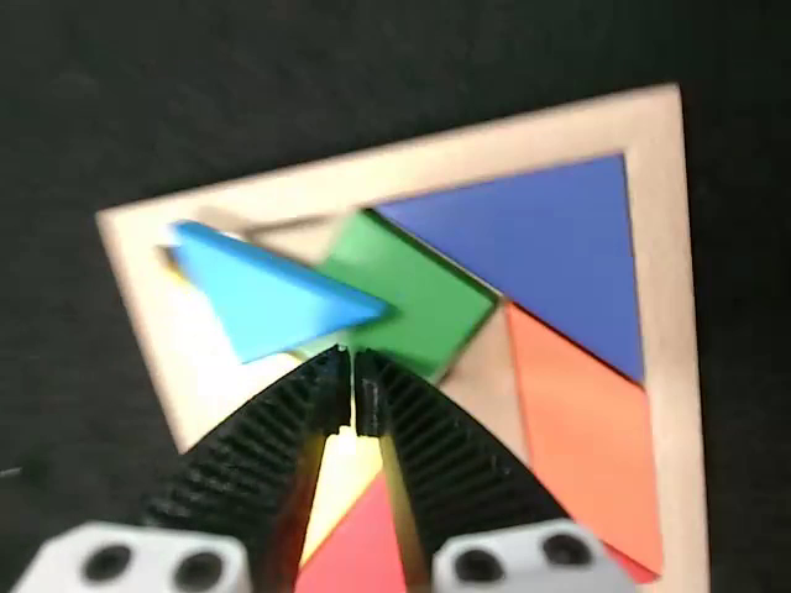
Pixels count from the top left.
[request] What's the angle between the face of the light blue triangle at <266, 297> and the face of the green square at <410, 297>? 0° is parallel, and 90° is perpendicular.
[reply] 1 degree
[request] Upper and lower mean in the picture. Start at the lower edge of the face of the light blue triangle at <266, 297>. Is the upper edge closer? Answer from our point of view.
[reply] yes
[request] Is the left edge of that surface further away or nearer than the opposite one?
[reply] further away
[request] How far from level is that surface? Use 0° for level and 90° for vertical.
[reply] 1 degree
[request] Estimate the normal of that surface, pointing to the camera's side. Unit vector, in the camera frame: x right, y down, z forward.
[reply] (-0.16, 0.33, -0.93)
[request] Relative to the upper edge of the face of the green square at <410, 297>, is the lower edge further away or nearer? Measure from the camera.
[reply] further away
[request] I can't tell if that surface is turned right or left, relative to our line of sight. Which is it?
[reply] left
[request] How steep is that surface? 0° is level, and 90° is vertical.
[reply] 2 degrees
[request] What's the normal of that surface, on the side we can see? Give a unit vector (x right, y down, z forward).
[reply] (-0.17, 0.35, -0.92)
